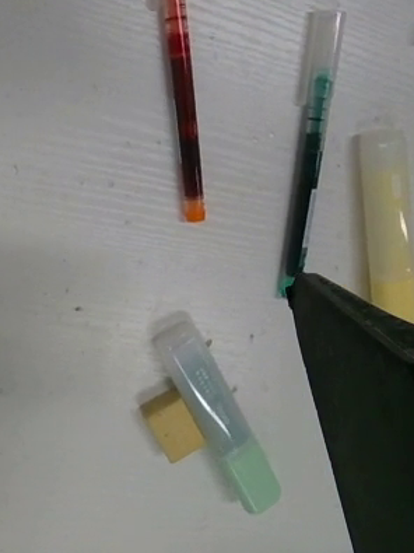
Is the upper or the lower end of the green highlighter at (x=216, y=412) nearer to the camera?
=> The upper end
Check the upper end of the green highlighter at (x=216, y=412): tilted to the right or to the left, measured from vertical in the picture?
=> To the left
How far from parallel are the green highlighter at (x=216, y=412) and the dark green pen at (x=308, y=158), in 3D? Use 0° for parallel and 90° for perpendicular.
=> 30 degrees
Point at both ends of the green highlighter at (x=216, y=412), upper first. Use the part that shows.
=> (x=172, y=326) and (x=266, y=509)
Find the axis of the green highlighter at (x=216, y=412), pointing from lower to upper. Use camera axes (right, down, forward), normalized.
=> [-0.41, -0.85, -0.35]
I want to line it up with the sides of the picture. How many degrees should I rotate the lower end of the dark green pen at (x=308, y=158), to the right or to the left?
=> Turn it 7 degrees to the right
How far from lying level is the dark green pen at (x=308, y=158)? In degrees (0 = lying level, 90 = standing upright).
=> 2 degrees
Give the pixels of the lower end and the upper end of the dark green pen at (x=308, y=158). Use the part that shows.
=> (x=290, y=297) and (x=326, y=10)
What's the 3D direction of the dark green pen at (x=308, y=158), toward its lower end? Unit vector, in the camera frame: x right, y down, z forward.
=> [-0.10, 0.96, 0.28]
